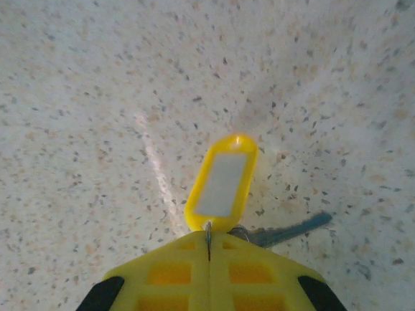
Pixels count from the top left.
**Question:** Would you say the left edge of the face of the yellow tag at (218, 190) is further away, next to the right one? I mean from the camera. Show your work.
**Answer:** Normal (right, down, forward): [-0.19, -0.62, -0.76]
Result: Yep

